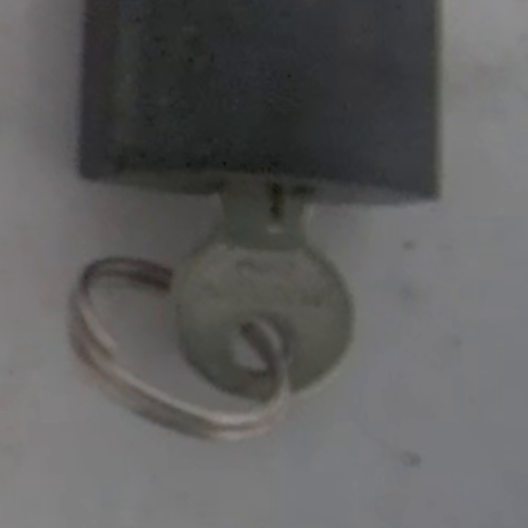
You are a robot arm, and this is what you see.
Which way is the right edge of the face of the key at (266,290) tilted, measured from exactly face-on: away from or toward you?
away from me
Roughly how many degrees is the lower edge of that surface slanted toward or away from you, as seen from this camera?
0 degrees
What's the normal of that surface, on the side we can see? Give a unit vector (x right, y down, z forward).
[0.38, -0.01, -0.92]
